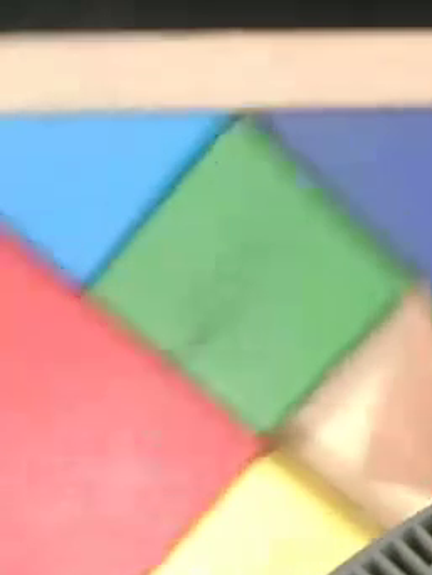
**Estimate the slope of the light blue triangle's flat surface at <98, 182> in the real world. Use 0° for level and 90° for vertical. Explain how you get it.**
Normal (right, down, forward): [-0.31, 0.15, -0.94]
Up: [-0.27, 0.13, -0.95]
Result: 2°.

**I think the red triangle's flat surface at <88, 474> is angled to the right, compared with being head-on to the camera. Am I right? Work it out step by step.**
Normal (right, down, forward): [-0.31, 0.13, -0.94]
Result: No.

